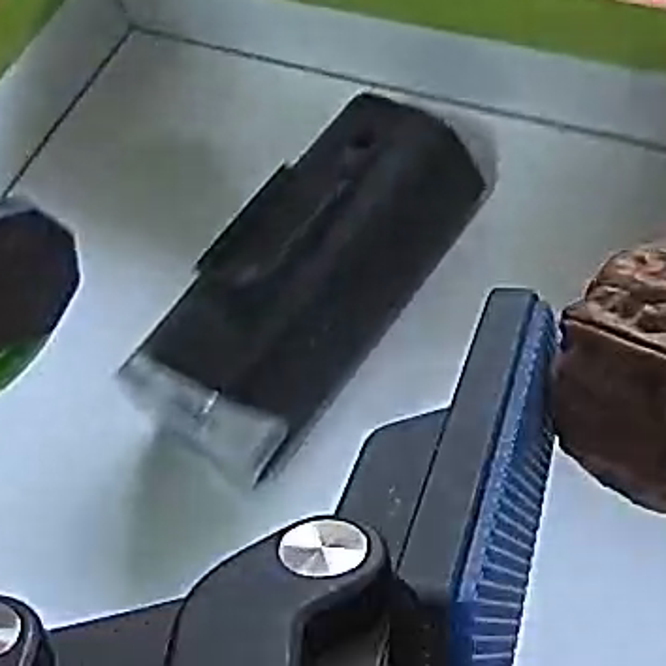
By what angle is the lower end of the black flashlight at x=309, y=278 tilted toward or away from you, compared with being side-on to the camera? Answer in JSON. {"direction": "toward", "degrees": 18}
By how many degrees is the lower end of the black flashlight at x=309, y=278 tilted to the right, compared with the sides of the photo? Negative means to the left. -36
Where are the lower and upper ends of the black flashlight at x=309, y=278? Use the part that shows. x=186, y=447 and x=435, y=110
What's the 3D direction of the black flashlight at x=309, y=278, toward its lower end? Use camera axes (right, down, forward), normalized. x=-0.56, y=0.78, z=-0.27
